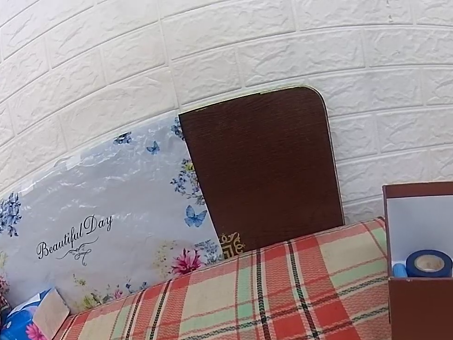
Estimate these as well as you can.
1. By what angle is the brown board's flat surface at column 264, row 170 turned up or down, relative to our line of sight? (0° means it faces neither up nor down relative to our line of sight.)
down by 9 degrees
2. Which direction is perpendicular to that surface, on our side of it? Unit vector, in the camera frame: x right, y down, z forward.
(-0.03, 0.16, -0.99)
